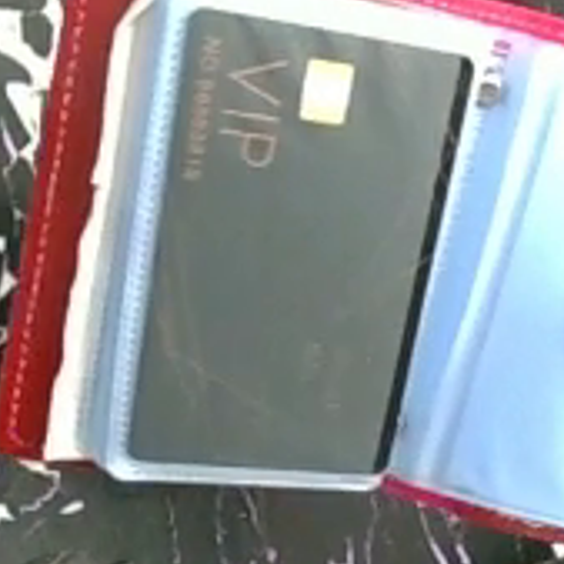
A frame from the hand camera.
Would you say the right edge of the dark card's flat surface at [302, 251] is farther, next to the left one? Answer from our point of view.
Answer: Yes.
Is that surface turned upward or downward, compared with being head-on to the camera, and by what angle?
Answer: Down by 14°.
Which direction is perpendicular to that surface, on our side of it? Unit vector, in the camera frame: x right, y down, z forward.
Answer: x=0.34, y=0.24, z=-0.91
